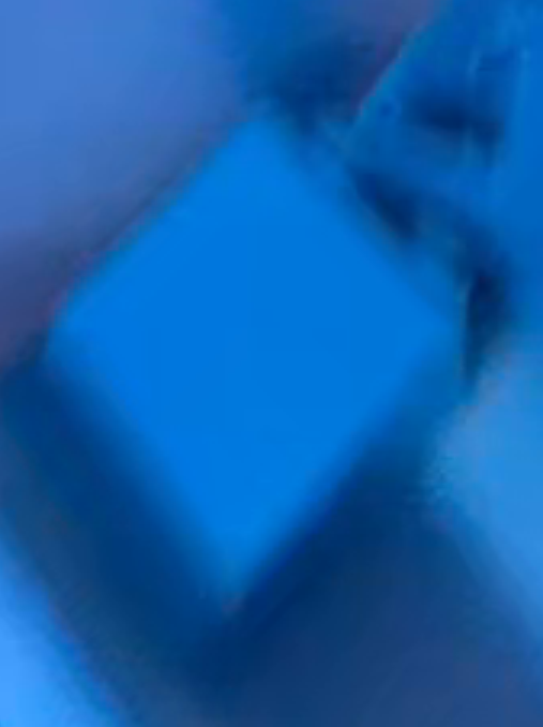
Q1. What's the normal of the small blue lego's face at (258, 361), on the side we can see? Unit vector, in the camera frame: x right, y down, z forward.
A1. [-0.10, -0.22, -0.97]

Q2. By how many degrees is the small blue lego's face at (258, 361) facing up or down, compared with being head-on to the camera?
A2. 13 deg up

